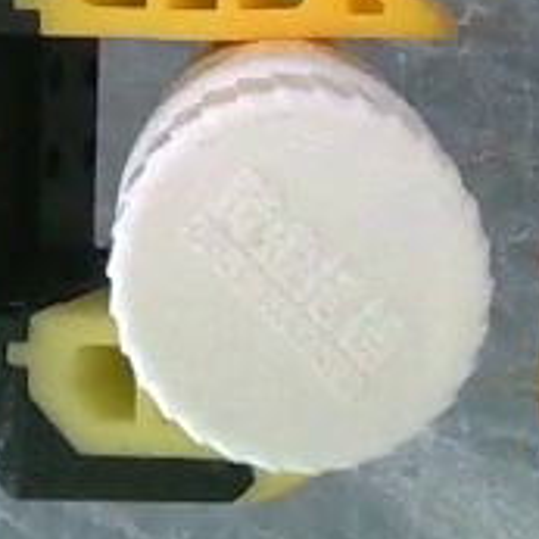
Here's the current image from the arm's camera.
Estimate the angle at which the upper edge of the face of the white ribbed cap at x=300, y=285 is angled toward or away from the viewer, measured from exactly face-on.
15° toward.
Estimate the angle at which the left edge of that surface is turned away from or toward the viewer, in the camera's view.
3° toward.
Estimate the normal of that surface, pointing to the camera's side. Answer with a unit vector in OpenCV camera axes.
x=0.02, y=0.25, z=-0.97
